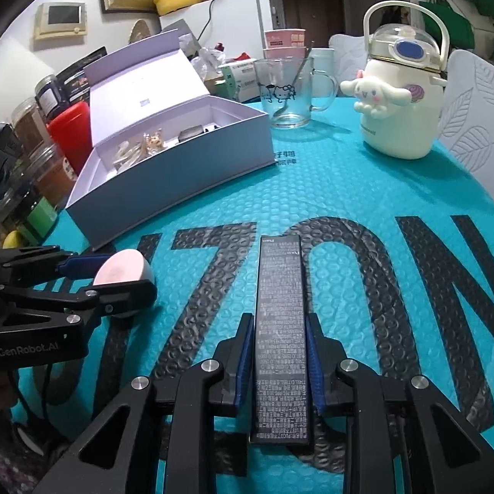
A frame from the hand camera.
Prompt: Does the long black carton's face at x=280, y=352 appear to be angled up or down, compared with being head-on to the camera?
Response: up

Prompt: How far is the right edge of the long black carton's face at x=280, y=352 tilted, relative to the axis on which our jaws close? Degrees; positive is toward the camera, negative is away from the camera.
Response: 4

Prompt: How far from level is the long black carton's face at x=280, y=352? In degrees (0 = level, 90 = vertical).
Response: 2°

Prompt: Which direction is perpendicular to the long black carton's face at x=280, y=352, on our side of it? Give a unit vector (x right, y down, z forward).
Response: (-0.17, -0.66, -0.73)

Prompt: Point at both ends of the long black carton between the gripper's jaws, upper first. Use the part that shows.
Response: x=281, y=235 and x=281, y=447

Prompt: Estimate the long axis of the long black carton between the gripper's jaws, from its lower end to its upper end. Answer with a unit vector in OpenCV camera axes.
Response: (0.09, -0.75, 0.65)

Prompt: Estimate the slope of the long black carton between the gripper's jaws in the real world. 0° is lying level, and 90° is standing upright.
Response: 0°

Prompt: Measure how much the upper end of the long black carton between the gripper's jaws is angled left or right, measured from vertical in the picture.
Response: 0°

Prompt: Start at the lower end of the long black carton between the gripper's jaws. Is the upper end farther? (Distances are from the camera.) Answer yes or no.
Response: yes

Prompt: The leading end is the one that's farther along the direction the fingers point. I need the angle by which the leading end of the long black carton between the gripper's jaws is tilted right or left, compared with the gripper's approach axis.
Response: 0°

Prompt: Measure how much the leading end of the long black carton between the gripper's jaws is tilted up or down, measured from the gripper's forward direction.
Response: up by 36°

